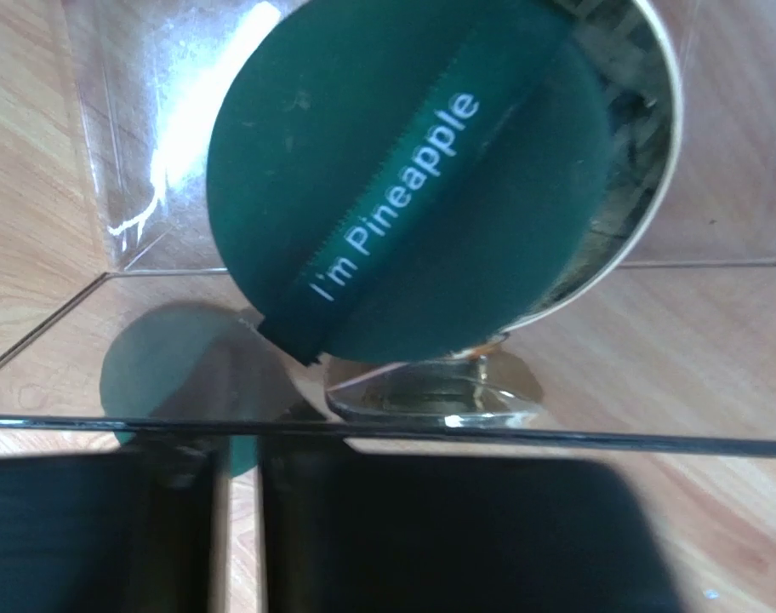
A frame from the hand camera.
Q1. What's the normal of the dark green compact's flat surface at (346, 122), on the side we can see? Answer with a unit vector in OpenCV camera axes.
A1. (0.05, 0.32, -0.95)

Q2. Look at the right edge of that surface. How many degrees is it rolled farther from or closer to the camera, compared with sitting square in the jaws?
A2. 10° closer

